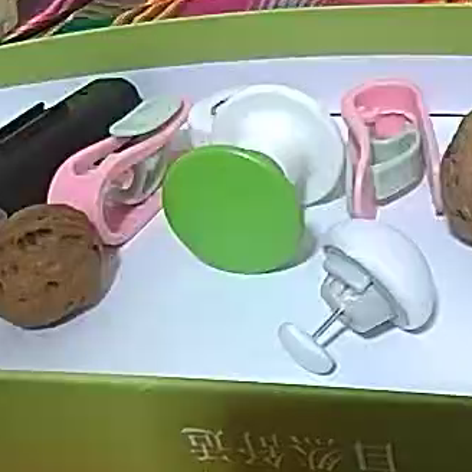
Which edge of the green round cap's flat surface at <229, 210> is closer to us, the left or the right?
The right edge
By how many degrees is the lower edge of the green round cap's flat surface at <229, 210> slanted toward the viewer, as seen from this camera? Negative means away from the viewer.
-35
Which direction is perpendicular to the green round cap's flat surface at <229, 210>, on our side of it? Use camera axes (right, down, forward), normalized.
[-0.39, 0.55, -0.74]
